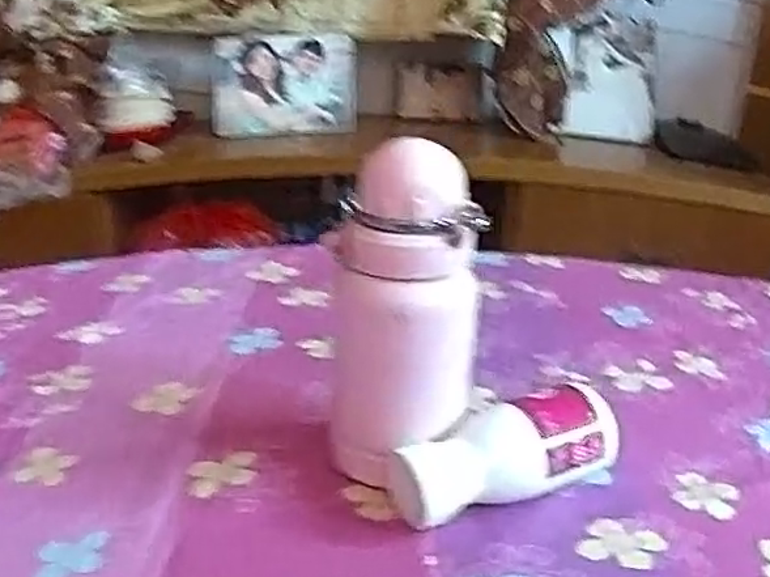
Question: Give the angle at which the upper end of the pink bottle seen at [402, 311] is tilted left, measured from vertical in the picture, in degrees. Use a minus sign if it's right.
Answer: -6

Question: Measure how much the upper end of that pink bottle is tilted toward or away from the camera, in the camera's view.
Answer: 16° toward

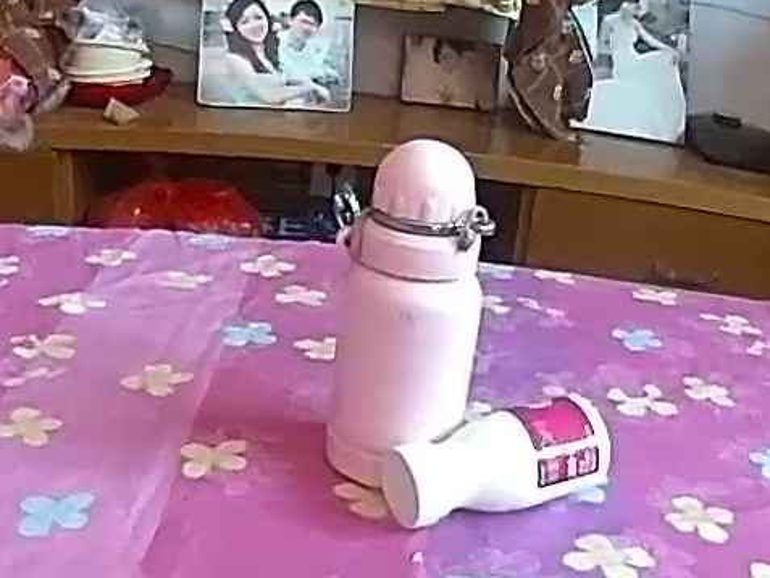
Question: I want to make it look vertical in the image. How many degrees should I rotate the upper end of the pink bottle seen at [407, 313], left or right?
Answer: Turn it 9° left

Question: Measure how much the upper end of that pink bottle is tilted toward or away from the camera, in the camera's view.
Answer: 15° toward

